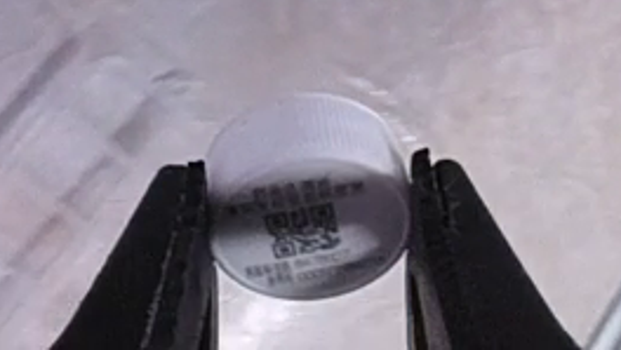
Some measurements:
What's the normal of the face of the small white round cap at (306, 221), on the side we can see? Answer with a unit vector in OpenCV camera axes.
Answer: x=0.12, y=0.52, z=-0.84
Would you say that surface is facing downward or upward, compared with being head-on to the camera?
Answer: Down
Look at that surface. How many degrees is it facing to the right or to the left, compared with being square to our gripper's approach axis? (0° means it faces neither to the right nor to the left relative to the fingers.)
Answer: 7 degrees right
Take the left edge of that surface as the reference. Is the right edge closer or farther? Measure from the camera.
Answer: Farther
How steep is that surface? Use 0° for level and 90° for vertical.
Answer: 39 degrees
